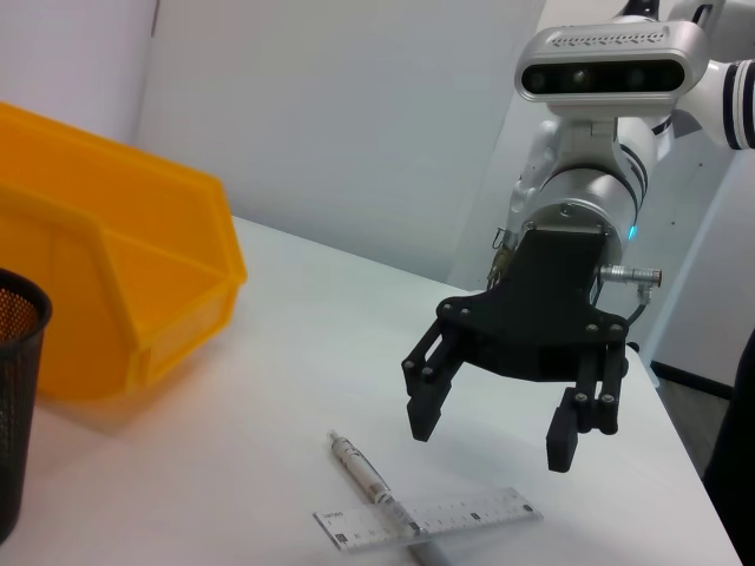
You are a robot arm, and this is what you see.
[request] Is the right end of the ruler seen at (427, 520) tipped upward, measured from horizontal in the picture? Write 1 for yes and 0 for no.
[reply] 1
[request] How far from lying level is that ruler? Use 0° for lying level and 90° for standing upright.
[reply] 7 degrees
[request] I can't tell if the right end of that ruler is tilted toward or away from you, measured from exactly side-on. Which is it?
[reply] away
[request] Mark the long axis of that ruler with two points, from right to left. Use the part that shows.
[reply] (539, 501) and (316, 539)
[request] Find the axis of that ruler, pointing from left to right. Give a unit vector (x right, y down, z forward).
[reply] [0.72, 0.11, 0.68]
